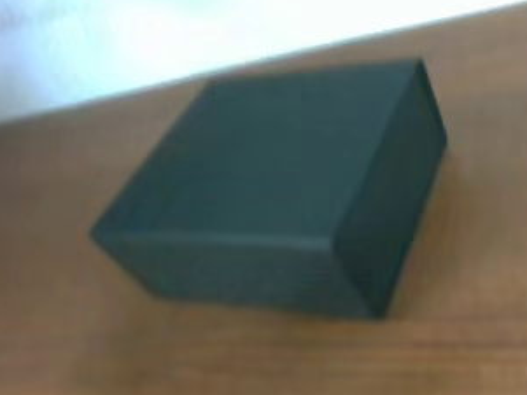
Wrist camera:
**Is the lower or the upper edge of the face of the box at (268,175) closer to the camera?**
The lower edge.

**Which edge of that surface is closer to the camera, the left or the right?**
The right edge.

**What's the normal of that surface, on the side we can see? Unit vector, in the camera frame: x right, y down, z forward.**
[-0.46, -0.68, -0.57]

